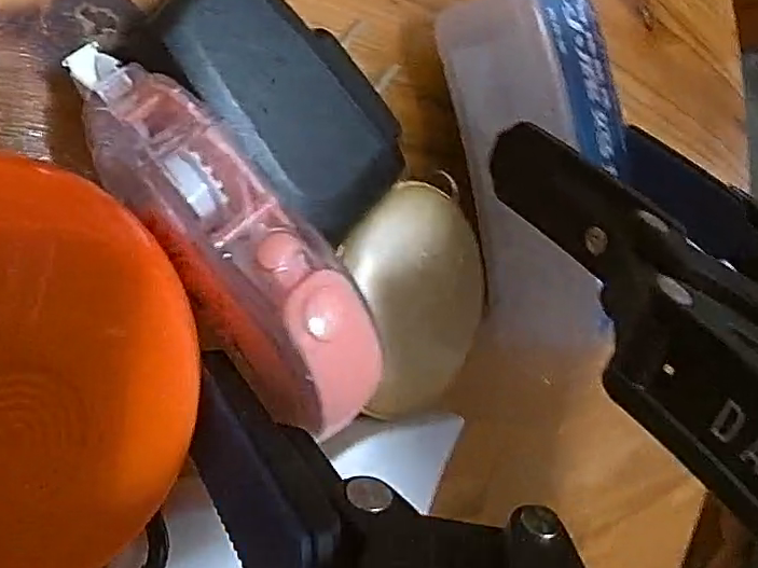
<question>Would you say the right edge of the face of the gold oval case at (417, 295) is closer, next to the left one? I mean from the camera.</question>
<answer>No</answer>
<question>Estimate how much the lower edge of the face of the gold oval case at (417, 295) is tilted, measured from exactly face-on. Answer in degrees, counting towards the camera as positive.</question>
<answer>-9</answer>
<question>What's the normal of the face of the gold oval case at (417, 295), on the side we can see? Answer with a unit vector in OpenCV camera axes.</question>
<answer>x=0.64, y=0.10, z=-0.76</answer>
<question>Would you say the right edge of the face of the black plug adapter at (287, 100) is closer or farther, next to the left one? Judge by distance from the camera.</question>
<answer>Farther</answer>
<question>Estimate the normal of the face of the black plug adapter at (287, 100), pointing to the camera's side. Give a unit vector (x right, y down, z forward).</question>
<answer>x=0.61, y=0.09, z=-0.79</answer>
